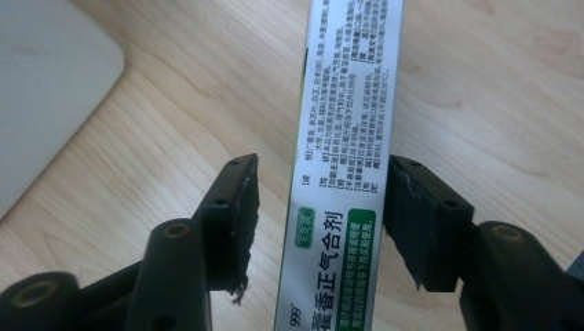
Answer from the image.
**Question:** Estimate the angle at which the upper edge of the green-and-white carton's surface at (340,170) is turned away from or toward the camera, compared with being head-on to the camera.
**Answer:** Away from the camera by 1 deg

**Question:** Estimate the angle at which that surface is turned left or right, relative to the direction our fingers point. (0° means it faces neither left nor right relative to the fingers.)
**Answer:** Left by 2 deg

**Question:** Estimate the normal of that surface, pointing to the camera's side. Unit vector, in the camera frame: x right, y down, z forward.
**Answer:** [-0.02, -0.04, -1.00]

